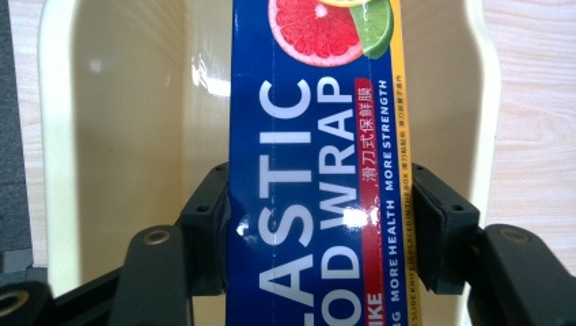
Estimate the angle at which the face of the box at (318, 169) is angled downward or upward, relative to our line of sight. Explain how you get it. Normal (right, down, forward): x=0.06, y=-0.14, z=-0.99
Result: upward by 7 deg
